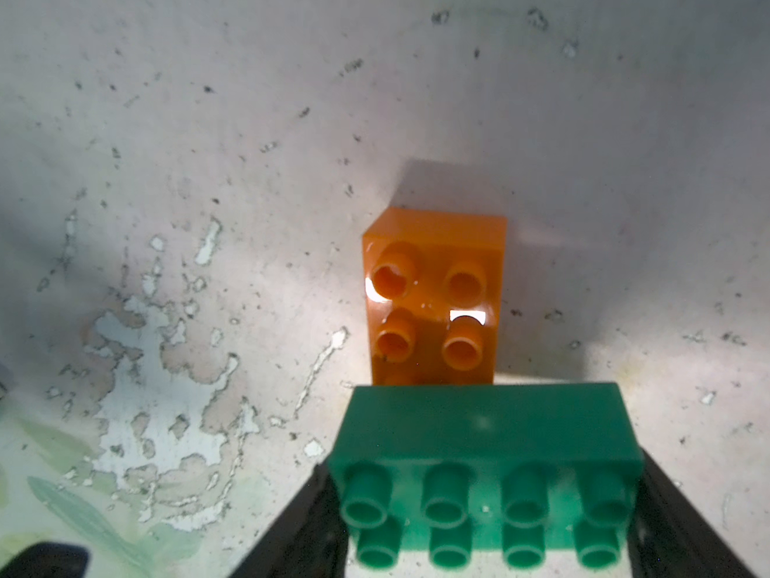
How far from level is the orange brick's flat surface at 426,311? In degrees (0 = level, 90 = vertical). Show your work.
Normal (right, down, forward): [-0.22, 0.43, -0.88]
Up: [-0.30, 0.48, -0.82]
Result: 7°
